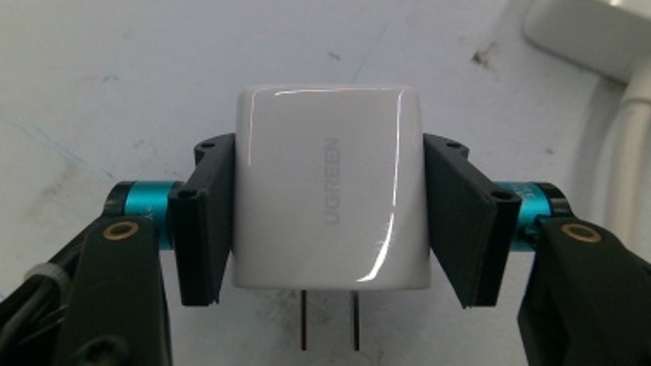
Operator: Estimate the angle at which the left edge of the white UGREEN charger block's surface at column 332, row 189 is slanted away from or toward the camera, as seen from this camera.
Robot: Toward the camera by 3 degrees.
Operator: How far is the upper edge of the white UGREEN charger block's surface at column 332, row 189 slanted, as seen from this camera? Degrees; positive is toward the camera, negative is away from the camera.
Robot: -5
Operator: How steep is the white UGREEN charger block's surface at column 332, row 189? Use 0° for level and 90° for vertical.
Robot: 7 degrees.
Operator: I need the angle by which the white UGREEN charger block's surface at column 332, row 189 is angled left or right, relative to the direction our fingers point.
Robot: Left by 4 degrees.
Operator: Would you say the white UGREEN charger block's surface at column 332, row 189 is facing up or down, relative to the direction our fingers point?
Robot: Up.
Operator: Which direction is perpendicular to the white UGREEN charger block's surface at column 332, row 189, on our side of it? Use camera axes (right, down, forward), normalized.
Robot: [0.03, -0.11, -0.99]
